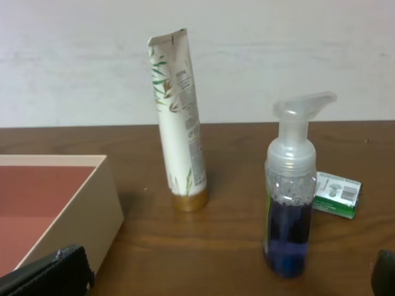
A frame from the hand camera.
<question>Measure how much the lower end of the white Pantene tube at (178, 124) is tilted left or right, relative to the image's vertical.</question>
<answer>Right by 7°.</answer>
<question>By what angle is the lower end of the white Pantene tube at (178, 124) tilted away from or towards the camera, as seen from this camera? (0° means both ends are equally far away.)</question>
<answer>Away by 22°.</answer>
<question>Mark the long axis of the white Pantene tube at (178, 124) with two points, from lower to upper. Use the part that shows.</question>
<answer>(190, 211) and (166, 30)</answer>
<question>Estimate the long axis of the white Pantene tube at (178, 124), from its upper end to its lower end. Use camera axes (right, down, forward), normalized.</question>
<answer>x=0.09, y=0.90, z=0.42</answer>
